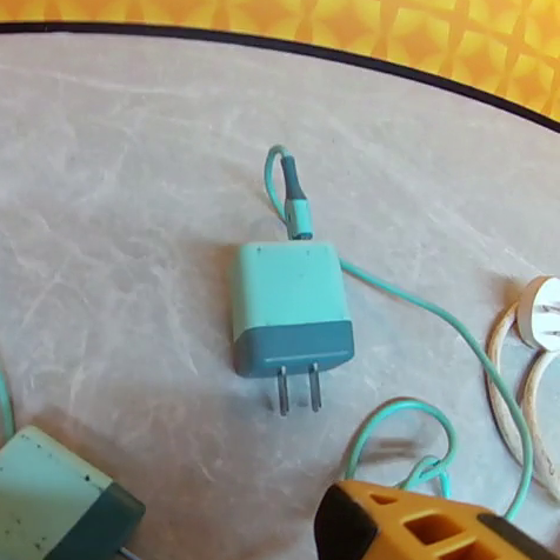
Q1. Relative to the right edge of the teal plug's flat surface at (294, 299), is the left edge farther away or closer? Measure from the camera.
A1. Closer

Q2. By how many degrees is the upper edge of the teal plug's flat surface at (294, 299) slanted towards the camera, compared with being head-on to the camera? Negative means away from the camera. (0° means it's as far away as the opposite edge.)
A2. -22

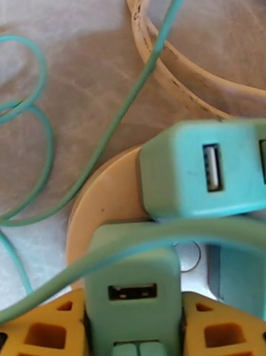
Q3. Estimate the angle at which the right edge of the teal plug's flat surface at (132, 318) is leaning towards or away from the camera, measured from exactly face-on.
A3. Away by 2°

